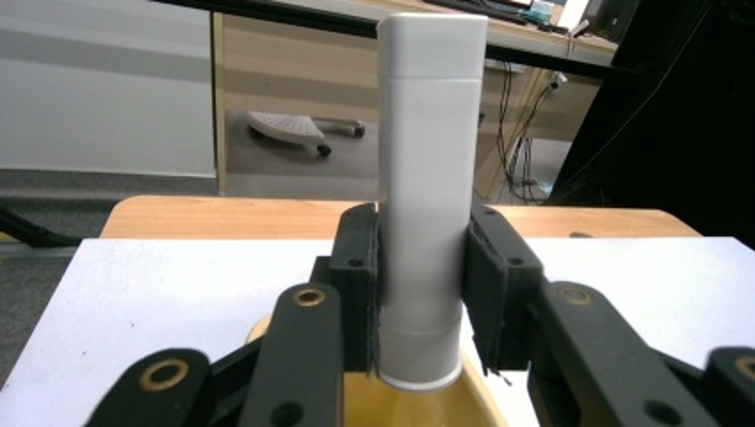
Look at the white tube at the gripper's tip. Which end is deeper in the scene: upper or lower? lower
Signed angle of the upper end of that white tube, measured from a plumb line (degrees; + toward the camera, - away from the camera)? -13
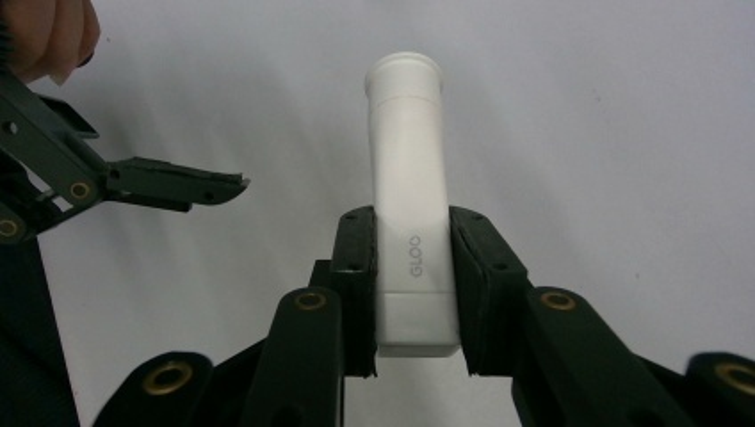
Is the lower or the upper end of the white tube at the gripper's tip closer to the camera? lower
